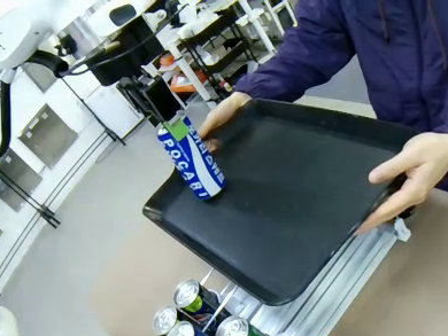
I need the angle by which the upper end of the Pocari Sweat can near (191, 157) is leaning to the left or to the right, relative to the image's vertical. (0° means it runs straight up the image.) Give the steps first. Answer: Ends: upper (168, 119); lower (215, 195)
Result: 32° to the left.
